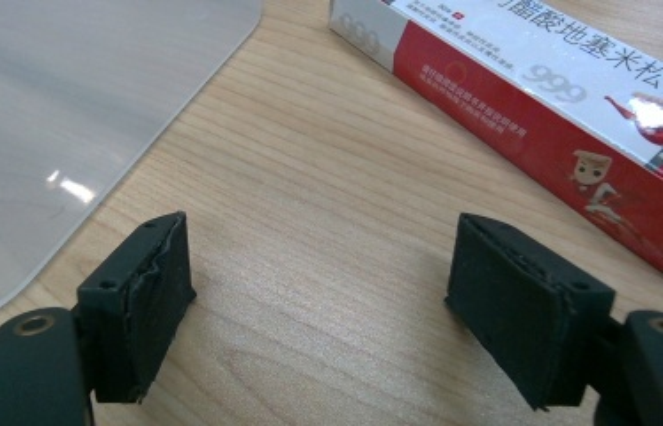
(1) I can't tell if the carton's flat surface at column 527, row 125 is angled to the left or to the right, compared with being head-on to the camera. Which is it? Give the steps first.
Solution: Normal (right, down, forward): [-0.73, 0.50, -0.46]
Result: left
